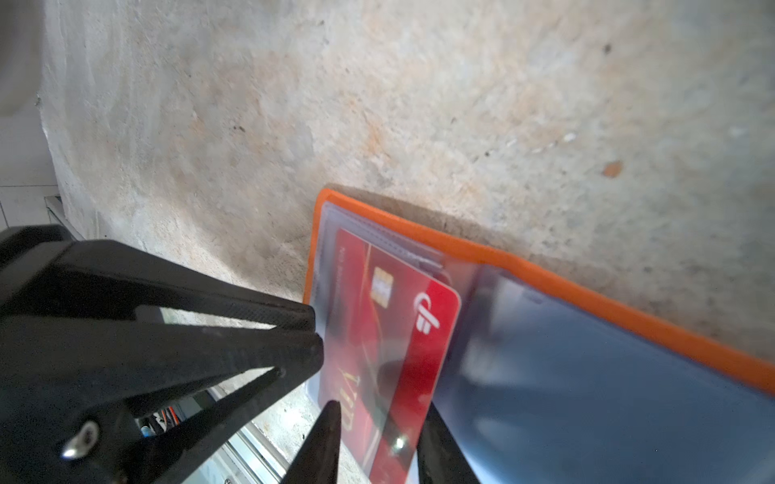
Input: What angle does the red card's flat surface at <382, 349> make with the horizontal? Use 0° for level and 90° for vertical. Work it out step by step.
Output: Normal (right, down, forward): [-0.64, 0.07, -0.76]
Up: [-0.49, 0.20, -0.85]
Result: 12°
